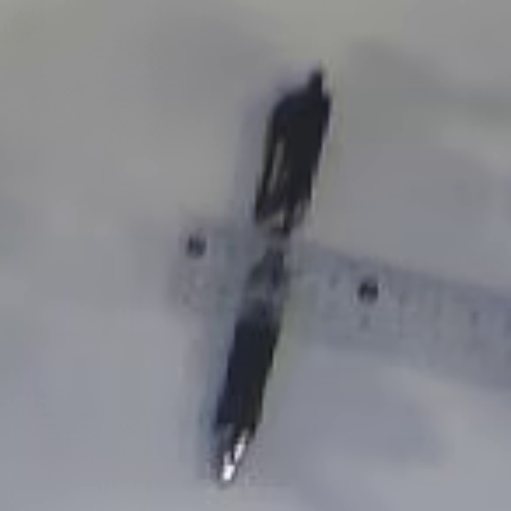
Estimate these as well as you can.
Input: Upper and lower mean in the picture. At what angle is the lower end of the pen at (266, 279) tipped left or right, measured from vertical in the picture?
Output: 12 deg left
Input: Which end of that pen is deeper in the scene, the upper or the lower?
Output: upper
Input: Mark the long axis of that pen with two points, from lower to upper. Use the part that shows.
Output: (224, 484) and (310, 70)
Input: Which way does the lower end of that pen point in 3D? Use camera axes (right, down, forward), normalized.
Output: [-0.16, 0.84, -0.51]
